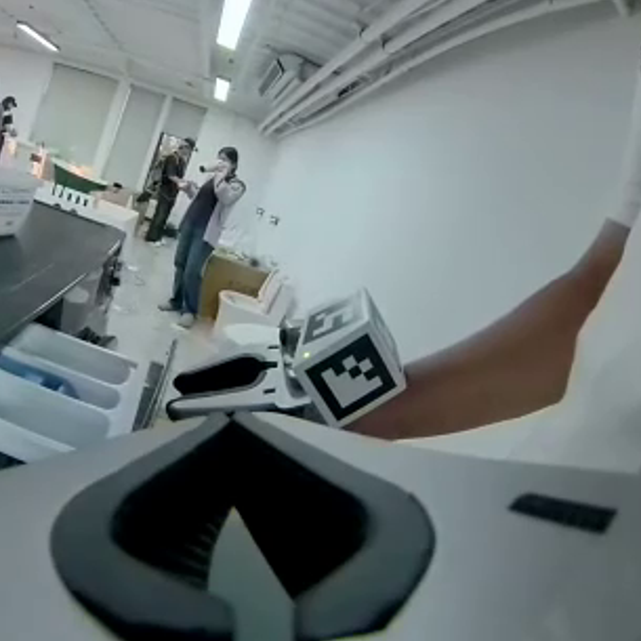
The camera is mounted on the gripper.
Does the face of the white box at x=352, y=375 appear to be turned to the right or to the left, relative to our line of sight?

Right

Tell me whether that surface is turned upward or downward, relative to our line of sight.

Down

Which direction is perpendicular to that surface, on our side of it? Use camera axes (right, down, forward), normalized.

x=0.19, y=0.29, z=-0.94

